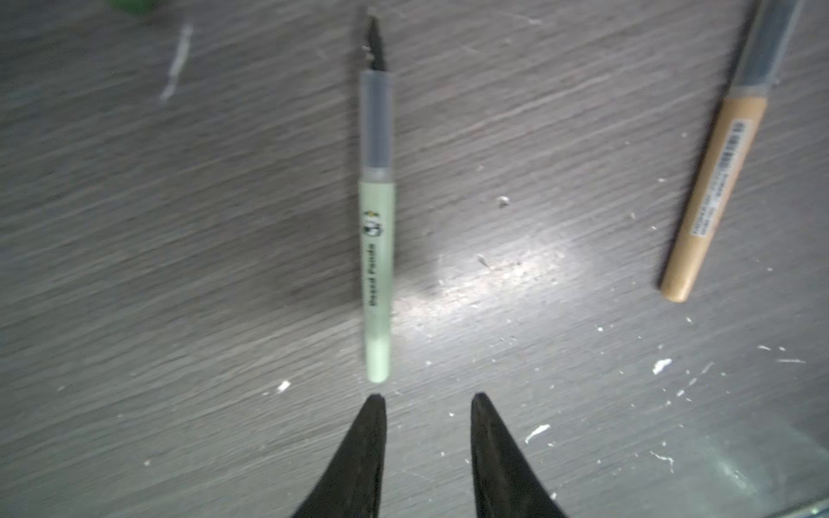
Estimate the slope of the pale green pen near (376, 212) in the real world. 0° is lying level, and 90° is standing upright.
1°

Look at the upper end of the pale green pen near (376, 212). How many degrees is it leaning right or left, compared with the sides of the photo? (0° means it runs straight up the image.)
0°

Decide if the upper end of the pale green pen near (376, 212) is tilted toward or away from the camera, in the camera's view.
Toward

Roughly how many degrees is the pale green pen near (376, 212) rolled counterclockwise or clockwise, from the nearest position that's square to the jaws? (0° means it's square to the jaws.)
3° clockwise

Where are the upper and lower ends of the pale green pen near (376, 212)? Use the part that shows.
(375, 16) and (377, 382)

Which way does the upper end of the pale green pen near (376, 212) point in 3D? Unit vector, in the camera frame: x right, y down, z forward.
[0.04, -0.93, -0.36]

